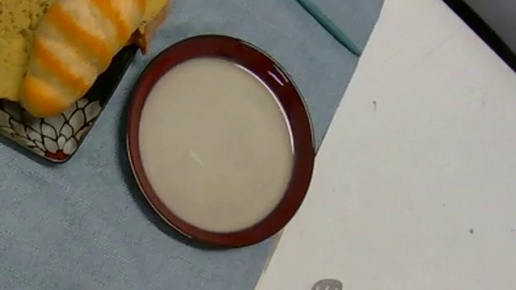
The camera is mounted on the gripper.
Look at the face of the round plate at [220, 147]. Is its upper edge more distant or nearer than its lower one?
More distant.
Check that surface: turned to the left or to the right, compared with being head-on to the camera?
Right.
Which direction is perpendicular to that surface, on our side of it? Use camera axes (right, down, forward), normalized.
x=0.53, y=-0.22, z=-0.82
